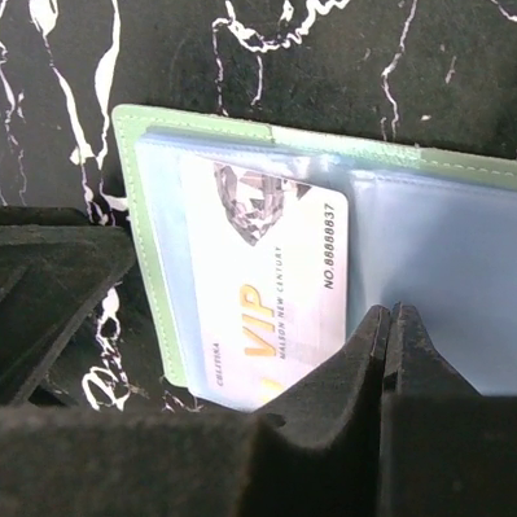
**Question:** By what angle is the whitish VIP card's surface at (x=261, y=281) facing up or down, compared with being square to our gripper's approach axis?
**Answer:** 25° up

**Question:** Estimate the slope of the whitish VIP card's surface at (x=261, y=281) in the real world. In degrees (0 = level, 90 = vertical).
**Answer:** 2°

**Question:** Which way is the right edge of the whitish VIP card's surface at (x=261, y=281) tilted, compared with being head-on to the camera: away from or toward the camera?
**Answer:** Toward

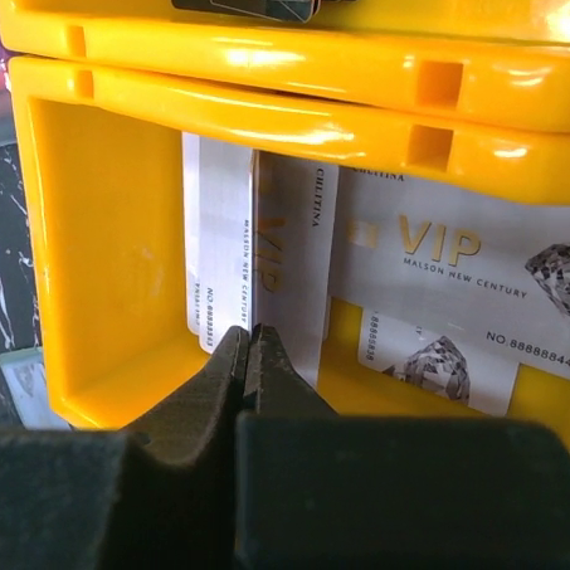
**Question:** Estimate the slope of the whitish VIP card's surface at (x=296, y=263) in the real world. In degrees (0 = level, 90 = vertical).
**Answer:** 7°

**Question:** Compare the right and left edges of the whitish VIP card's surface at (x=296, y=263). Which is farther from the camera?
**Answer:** Left

